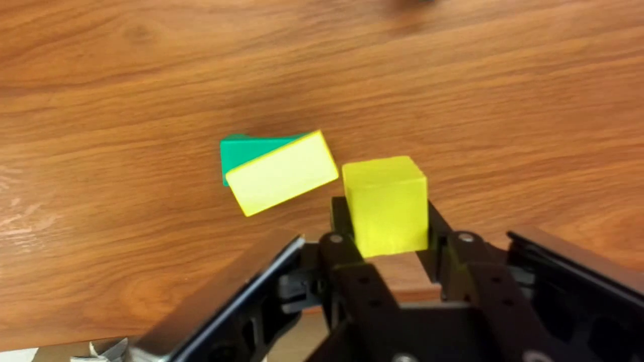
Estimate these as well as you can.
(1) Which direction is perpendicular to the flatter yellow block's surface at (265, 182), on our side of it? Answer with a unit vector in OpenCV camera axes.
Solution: x=0.03, y=0.19, z=-0.98
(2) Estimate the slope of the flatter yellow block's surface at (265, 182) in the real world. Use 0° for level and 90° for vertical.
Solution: 6°
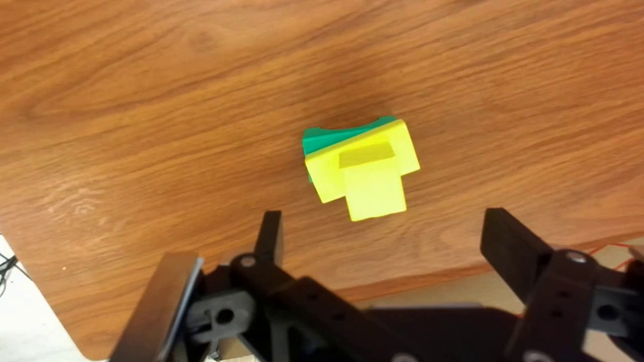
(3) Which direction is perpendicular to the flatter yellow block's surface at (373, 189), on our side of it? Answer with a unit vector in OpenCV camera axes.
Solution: x=-0.04, y=0.29, z=-0.96
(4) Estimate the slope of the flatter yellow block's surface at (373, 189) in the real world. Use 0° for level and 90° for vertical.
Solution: 3°
